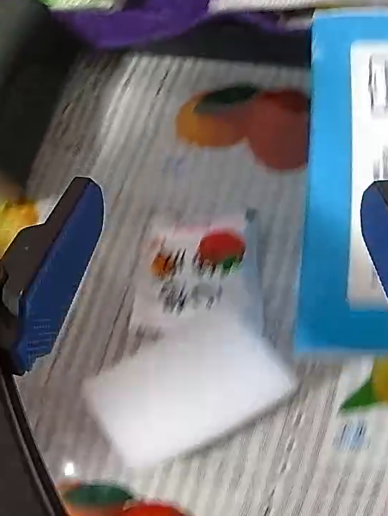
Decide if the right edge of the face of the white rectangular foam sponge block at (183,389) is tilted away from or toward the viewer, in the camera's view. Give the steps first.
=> Normal (right, down, forward): (-0.22, -0.29, -0.93)
Result: toward the viewer
